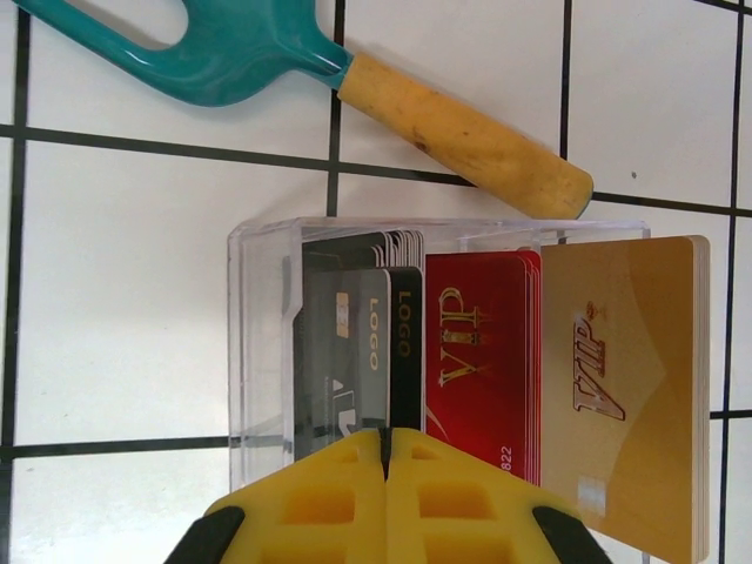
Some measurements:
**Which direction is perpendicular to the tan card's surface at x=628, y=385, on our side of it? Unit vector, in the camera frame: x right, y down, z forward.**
(-0.66, 0.04, -0.75)

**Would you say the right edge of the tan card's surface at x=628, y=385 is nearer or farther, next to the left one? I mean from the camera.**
nearer

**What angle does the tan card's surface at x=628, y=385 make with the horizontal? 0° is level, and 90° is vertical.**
58 degrees

